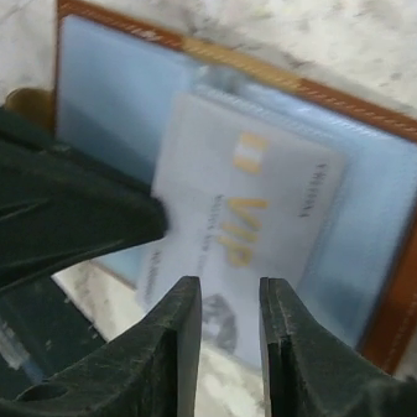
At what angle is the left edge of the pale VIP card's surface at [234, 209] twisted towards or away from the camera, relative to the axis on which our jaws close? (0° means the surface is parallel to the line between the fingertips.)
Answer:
Away from the camera by 24 degrees
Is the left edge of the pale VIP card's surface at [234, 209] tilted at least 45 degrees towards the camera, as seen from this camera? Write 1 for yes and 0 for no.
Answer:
0
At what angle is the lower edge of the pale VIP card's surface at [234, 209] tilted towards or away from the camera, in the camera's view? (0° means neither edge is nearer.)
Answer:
Away from the camera by 19 degrees
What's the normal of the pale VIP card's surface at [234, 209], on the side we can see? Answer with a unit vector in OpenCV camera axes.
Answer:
x=-0.48, y=0.29, z=-0.83
